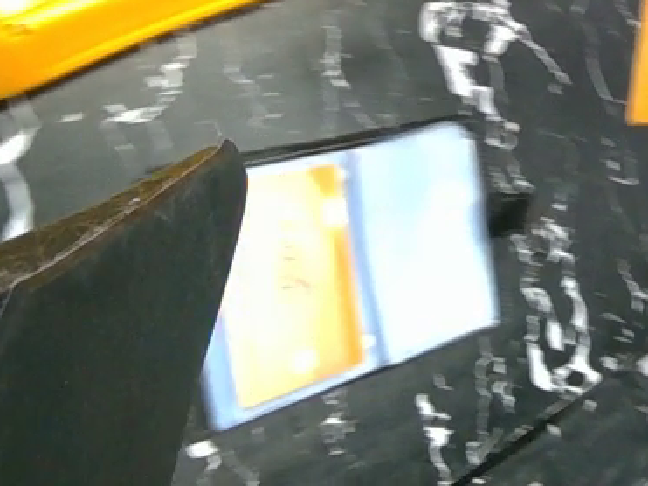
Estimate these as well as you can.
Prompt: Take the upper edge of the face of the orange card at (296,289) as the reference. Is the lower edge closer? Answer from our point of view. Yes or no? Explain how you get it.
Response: Normal (right, down, forward): (0.43, 0.10, -0.90)
Result: no

